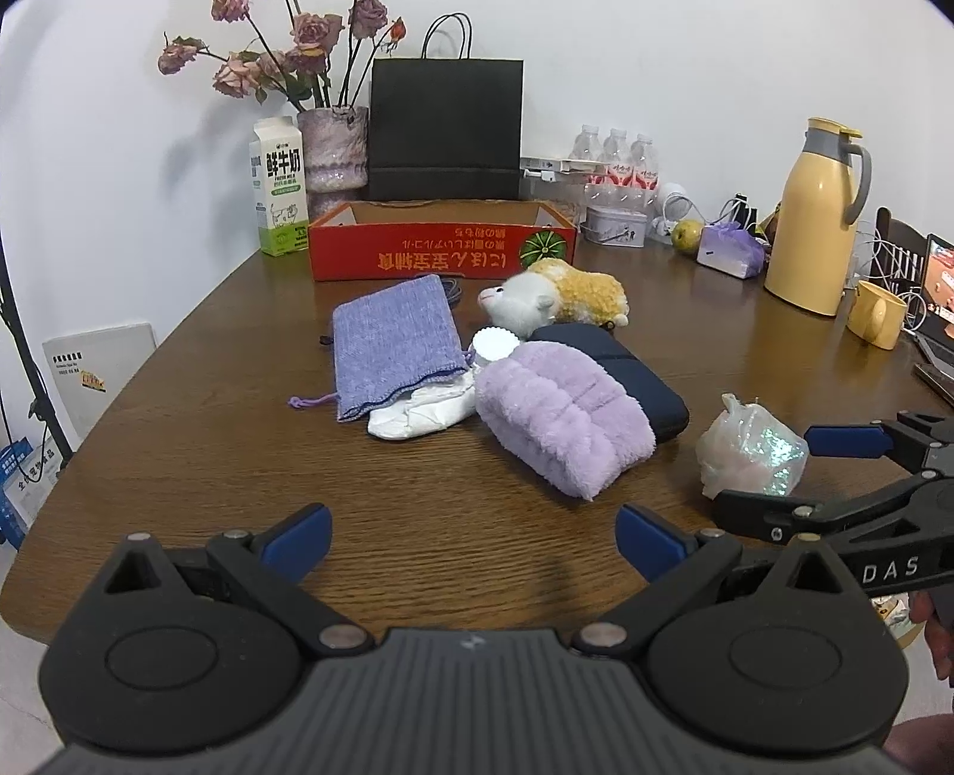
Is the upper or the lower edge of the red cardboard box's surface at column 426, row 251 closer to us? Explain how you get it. Normal (right, down, forward): x=0.05, y=0.56, z=-0.82
Result: the upper edge
